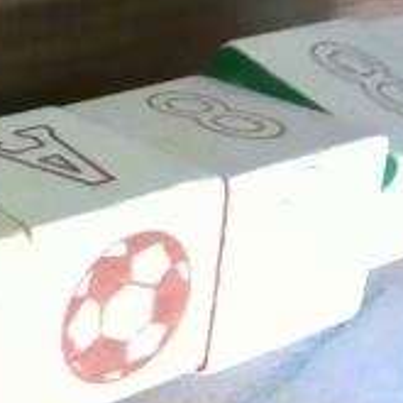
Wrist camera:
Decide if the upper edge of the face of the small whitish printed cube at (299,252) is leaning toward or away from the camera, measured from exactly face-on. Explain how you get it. Normal (right, down, forward): x=0.78, y=0.31, z=-0.54
Result: toward
